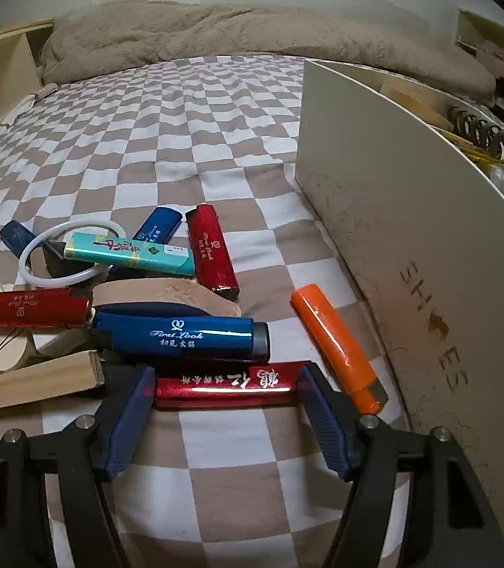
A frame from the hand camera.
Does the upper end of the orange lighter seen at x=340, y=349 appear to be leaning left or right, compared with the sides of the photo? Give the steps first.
Ends: upper x=299, y=287; lower x=376, y=413
Result: Left
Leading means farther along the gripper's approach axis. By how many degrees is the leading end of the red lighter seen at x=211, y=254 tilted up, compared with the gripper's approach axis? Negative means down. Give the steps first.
Ends: upper x=197, y=205; lower x=225, y=303
Axis, lower to upper (right, down, forward): [-0.29, -0.79, 0.54]
Fingers: [-0.11, -0.21, 0.97]
Result: 42
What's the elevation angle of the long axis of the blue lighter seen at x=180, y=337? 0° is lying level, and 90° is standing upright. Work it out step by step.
Ends: right x=270, y=340; left x=91, y=331
Axis, left to right (right, down, forward): [0.99, 0.04, 0.11]
Up: [0.11, -0.58, -0.81]
Result: 0°
